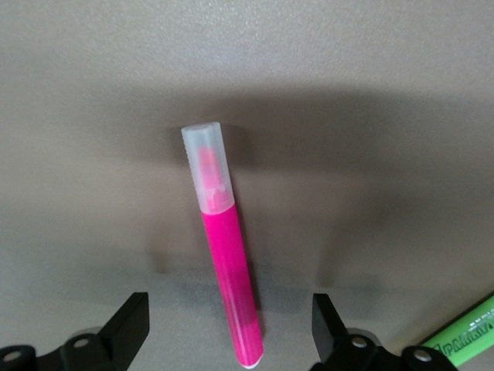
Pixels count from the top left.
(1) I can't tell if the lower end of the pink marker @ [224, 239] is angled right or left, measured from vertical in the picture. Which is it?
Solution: right
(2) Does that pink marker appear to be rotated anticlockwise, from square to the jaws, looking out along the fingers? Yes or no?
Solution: yes
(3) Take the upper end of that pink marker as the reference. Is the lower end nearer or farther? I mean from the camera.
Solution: farther
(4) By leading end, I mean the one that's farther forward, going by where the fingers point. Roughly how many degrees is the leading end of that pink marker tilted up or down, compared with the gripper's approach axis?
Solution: down by 74°
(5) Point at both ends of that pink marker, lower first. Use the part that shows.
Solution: [252, 367] and [199, 124]
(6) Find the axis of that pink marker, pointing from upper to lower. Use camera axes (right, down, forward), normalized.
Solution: x=0.16, y=0.92, z=0.35
